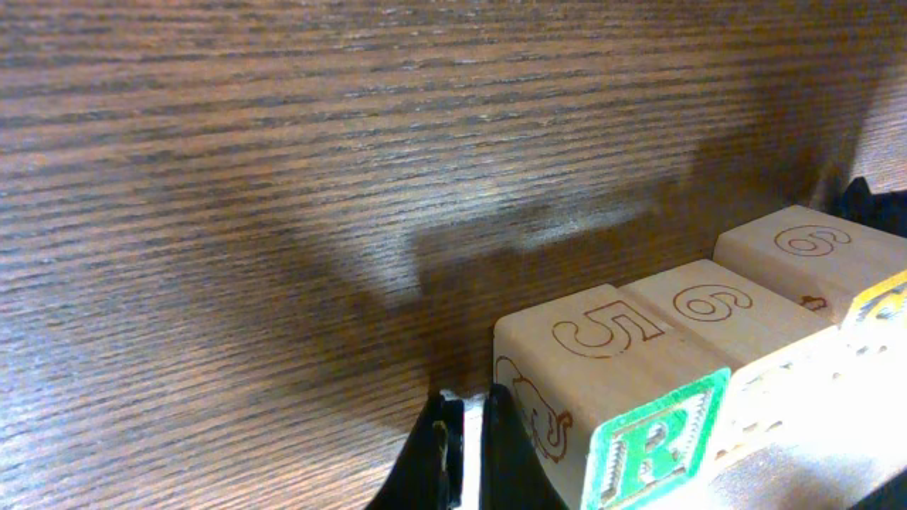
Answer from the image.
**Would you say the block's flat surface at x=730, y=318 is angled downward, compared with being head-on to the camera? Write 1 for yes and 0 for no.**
0

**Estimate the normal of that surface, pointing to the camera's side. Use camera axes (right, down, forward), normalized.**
(-0.04, -0.86, -0.51)

